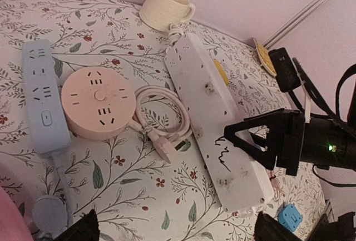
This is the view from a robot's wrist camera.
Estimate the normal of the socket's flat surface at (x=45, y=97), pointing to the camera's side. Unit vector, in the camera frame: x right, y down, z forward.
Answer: x=0.48, y=-0.48, z=-0.73
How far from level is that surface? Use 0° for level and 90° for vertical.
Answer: 3°.
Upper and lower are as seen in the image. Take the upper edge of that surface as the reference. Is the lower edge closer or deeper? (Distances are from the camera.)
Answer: Closer.
